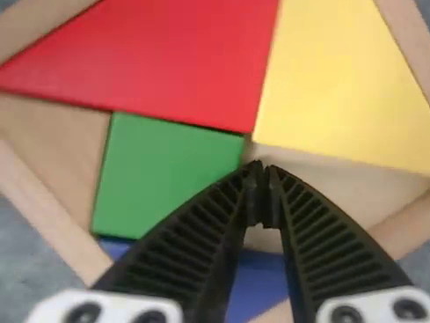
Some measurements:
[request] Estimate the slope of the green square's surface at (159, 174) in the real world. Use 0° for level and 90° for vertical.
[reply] 1 degree
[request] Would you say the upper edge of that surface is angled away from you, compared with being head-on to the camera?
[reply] No
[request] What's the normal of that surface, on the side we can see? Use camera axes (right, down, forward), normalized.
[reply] [0.00, 0.32, -0.95]
